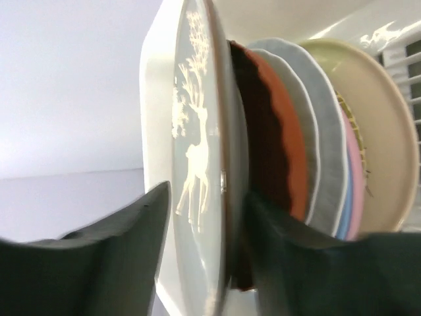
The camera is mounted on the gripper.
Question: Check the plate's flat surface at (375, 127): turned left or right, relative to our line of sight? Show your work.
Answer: Normal (right, down, forward): x=-0.84, y=0.12, z=-0.54
Result: left

